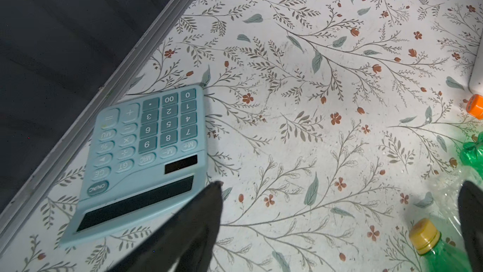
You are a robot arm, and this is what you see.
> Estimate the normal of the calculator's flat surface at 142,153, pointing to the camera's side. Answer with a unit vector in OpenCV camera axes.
x=-0.22, y=-0.38, z=-0.90
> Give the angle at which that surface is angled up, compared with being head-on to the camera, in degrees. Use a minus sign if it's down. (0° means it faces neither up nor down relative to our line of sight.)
24
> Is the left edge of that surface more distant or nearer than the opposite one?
more distant
